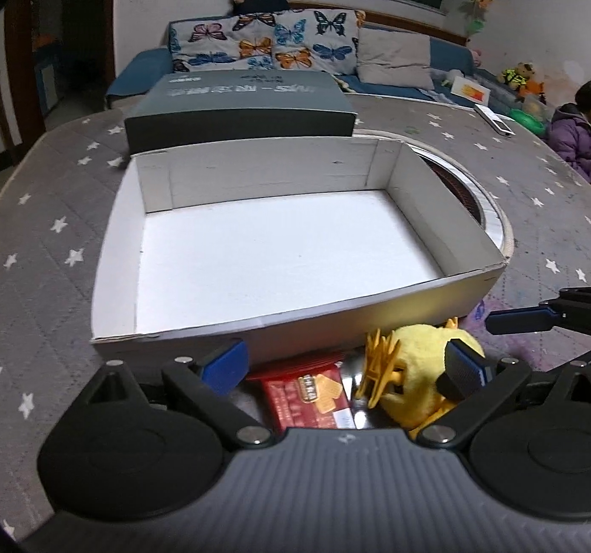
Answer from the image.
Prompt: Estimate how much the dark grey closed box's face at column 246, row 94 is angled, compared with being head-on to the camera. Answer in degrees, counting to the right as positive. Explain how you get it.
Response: Normal (right, down, forward): [0.06, -0.64, -0.77]
Result: 2

